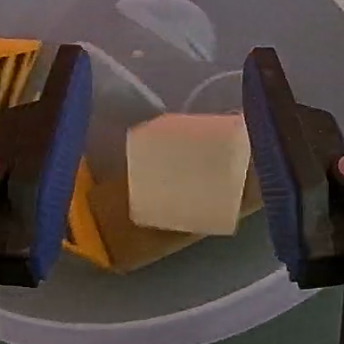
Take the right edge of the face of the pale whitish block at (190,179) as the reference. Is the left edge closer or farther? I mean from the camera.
farther
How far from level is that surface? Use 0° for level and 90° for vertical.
46°
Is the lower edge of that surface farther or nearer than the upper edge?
farther
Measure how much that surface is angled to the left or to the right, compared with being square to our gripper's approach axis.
15° to the left
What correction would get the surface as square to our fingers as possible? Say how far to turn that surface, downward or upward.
turn it 16° downward
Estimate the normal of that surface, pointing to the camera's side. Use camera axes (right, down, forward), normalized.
x=-0.23, y=0.41, z=-0.88
